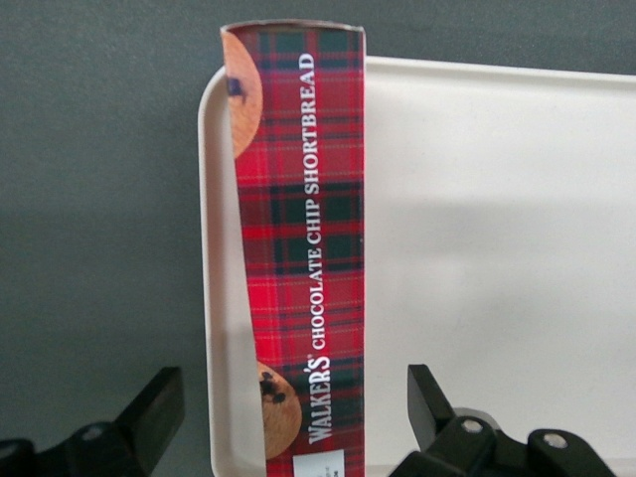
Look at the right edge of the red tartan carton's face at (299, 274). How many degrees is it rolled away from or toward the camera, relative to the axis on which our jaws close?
away from the camera by 5°
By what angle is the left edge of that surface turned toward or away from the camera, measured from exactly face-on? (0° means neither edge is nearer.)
toward the camera by 3°
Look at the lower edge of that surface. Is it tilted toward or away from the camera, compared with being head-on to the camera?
away from the camera
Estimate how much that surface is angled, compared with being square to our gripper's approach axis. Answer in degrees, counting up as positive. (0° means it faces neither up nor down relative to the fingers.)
-7
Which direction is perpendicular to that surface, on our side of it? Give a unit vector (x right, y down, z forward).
x=0.09, y=0.26, z=-0.96
